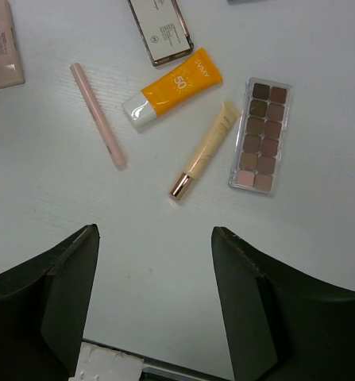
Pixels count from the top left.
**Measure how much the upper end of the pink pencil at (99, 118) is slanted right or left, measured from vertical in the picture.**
Left by 25°.

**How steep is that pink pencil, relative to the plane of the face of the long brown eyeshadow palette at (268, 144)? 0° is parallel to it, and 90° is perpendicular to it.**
0°.

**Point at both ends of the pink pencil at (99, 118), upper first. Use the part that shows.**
(73, 63) and (122, 167)

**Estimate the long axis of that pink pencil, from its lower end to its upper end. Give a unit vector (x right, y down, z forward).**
x=-0.43, y=-0.90, z=0.02

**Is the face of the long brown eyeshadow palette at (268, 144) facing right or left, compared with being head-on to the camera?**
Right.

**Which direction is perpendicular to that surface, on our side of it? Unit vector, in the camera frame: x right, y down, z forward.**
x=0.08, y=-0.05, z=-1.00

